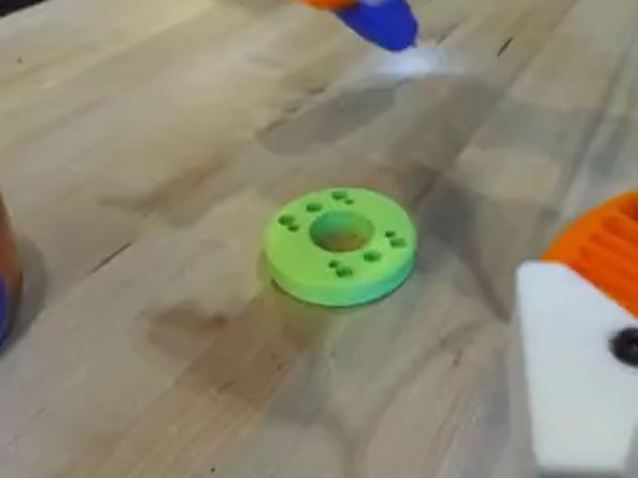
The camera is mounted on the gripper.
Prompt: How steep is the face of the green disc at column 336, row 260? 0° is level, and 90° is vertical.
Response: 1 degree.

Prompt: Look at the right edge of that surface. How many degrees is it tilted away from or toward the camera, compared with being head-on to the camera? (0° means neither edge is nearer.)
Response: Toward by 4 degrees.

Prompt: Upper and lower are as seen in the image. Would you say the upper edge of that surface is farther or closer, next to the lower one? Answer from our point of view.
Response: Farther.

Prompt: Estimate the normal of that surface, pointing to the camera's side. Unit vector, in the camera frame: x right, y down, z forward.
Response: x=-0.06, y=-0.73, z=-0.68

